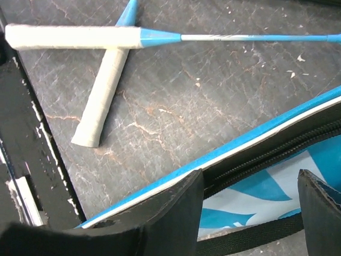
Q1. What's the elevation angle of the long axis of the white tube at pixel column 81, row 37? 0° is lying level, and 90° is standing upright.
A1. 2°

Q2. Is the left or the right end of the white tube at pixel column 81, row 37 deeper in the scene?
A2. the left end

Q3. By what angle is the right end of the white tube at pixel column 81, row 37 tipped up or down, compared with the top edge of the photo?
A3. 0°

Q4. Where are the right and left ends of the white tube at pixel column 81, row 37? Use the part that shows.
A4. column 142, row 37 and column 5, row 37

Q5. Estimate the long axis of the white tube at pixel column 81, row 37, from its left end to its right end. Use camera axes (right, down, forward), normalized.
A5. [0.96, -0.02, -0.29]

